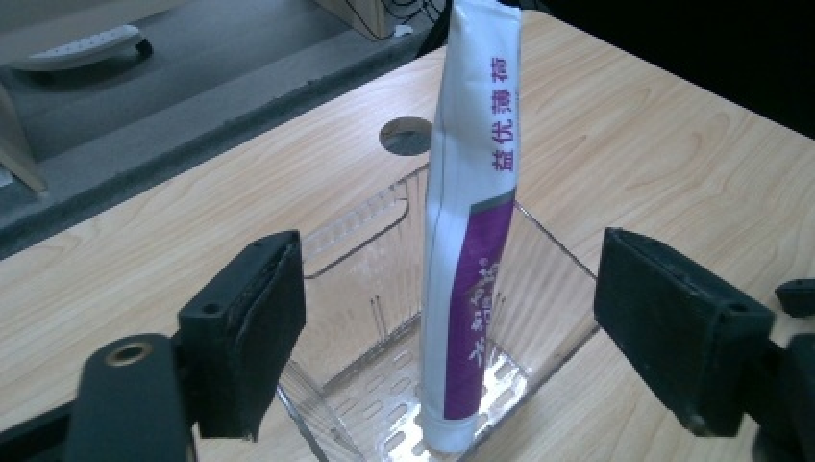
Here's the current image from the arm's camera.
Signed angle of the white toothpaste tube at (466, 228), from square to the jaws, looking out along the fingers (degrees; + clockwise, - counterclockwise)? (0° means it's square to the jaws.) 3
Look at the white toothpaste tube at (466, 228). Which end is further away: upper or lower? Lower
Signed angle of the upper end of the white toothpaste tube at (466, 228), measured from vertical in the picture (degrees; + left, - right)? -6
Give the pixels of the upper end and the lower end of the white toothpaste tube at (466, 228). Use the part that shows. (490, 0) and (442, 451)
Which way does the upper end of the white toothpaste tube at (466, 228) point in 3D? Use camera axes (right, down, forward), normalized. [0.05, -0.93, -0.35]
